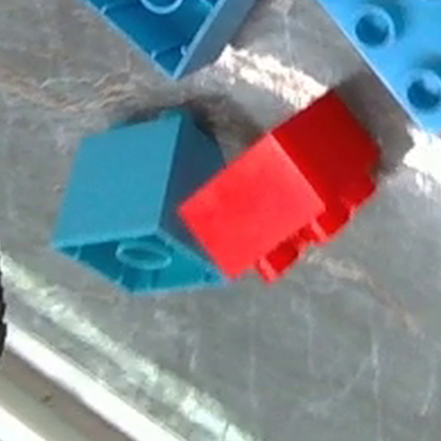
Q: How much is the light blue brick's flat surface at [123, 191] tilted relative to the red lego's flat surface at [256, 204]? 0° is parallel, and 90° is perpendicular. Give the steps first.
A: Normal (right, down, forward): [-0.55, -0.41, -0.72]
Other normal: [-0.48, 0.38, -0.79]
Result: 47°
